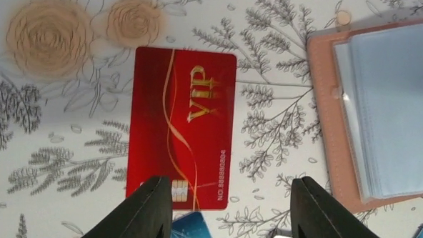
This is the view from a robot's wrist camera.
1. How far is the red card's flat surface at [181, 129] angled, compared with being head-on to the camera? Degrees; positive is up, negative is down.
-8
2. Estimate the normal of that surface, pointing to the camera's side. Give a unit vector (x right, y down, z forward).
[0.14, 0.11, -0.98]
